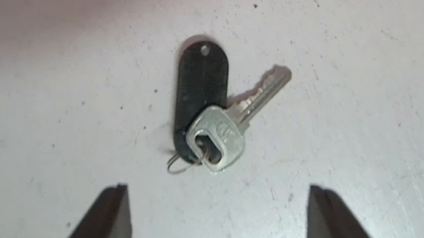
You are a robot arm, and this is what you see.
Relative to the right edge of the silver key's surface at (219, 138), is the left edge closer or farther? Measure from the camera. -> Closer
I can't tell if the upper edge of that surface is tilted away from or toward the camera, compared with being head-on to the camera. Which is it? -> Toward
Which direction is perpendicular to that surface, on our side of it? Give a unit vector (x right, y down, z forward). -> (0.13, 0.28, -0.95)
